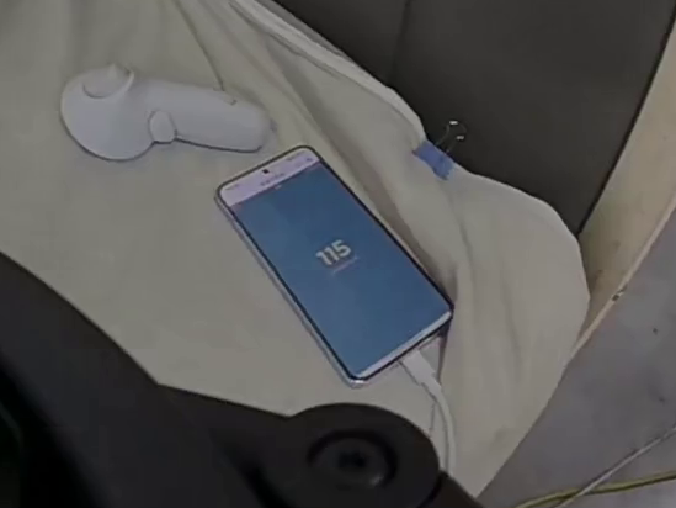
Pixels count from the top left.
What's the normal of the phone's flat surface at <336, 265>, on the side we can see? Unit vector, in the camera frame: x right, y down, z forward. x=0.17, y=-0.56, z=-0.81
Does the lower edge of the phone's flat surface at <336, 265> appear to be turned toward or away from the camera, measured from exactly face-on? toward
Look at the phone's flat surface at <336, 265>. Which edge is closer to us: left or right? left
